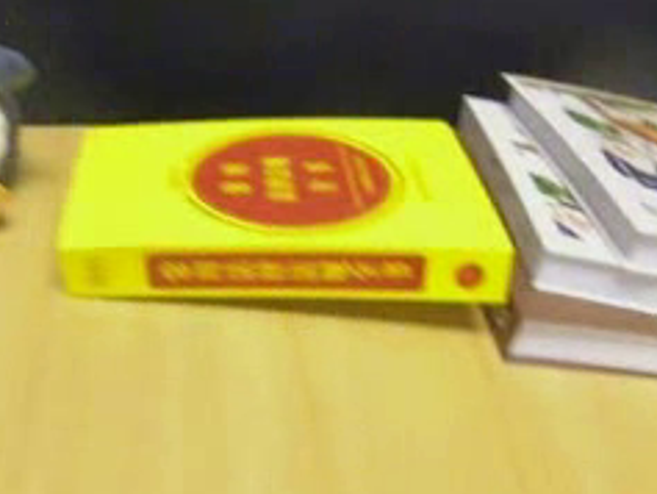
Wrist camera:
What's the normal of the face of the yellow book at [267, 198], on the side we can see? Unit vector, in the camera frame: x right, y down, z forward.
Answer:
(0.02, -0.83, -0.56)
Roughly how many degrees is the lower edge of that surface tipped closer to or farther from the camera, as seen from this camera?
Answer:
Closer by 59 degrees.
